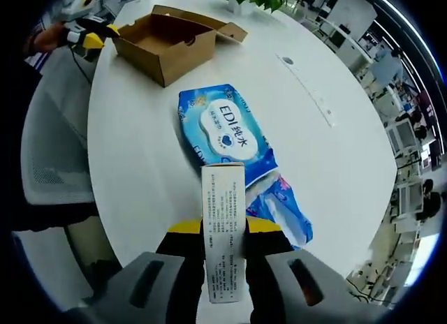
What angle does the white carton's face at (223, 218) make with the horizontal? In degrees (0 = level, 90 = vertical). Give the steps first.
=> Normal (right, down, forward): x=0.09, y=-0.17, z=-0.98
Up: x=0.14, y=-0.24, z=-0.96
Result: 6 degrees
